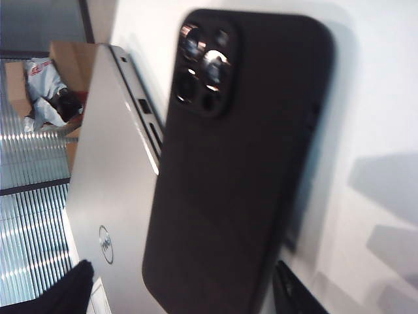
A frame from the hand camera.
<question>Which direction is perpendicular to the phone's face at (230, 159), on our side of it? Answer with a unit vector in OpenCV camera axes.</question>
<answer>x=-0.69, y=0.11, z=-0.71</answer>
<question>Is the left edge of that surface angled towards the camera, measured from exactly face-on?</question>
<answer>no</answer>
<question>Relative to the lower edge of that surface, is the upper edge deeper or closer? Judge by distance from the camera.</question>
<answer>closer</answer>
